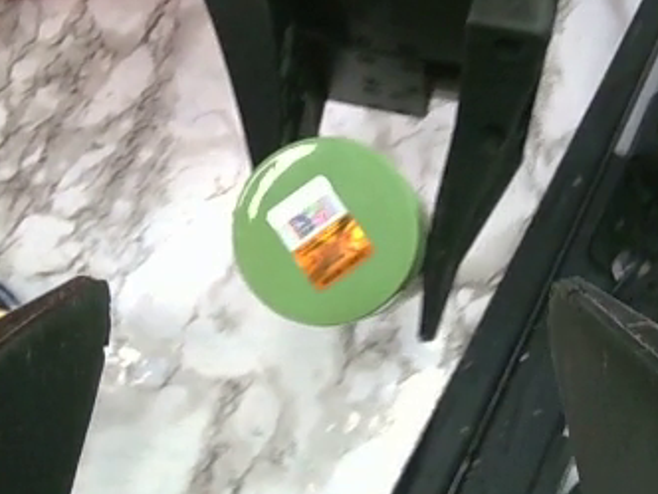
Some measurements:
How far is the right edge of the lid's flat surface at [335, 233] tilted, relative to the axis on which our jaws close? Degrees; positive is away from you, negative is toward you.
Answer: -7
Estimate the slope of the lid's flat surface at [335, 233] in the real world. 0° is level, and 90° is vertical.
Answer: 30°
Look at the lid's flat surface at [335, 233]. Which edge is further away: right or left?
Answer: The left edge
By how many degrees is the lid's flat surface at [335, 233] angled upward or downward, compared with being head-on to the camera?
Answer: 6° upward
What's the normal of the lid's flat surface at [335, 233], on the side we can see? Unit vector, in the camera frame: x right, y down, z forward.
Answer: (-0.17, -0.08, -0.98)
